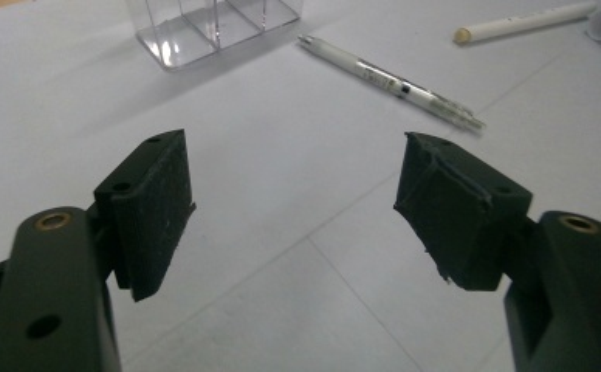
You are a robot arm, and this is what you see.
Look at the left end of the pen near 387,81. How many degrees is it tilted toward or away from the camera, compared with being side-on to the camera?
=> Away by 11°
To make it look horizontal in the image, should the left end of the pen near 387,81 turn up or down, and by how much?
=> Turn it down by 26°
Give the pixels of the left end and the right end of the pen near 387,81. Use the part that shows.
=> 298,38 and 482,128
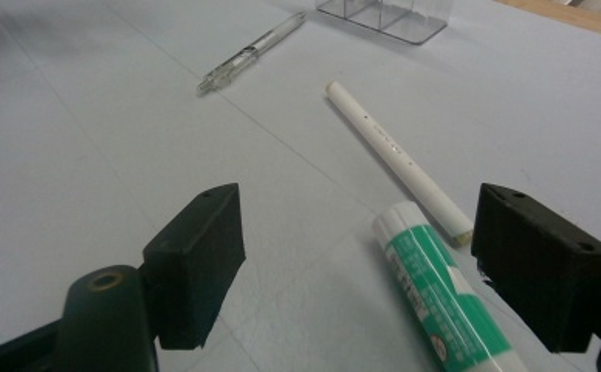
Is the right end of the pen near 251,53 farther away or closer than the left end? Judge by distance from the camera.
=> Farther away
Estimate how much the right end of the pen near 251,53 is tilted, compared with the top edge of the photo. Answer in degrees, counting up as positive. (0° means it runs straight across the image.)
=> 37
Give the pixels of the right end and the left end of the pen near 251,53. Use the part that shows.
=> 304,13 and 198,93
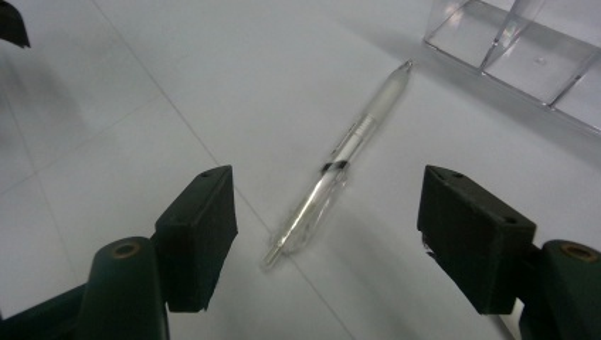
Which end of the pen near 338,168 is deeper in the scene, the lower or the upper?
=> Upper
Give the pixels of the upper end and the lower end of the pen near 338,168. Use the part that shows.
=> 409,59 and 271,271
